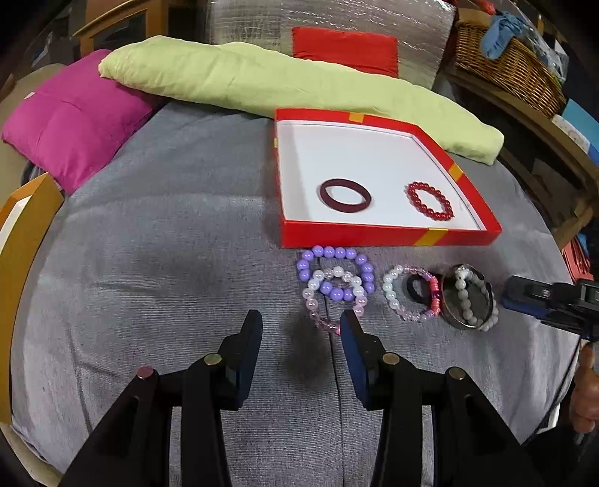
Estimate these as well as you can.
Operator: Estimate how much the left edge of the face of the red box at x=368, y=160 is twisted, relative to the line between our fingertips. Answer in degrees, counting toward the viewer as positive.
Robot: 4
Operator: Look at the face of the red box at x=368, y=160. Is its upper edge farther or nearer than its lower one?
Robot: farther
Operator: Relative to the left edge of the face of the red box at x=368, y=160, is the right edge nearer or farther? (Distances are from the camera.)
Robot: farther
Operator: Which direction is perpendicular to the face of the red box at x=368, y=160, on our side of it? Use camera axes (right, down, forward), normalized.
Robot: x=0.08, y=-0.62, z=-0.78
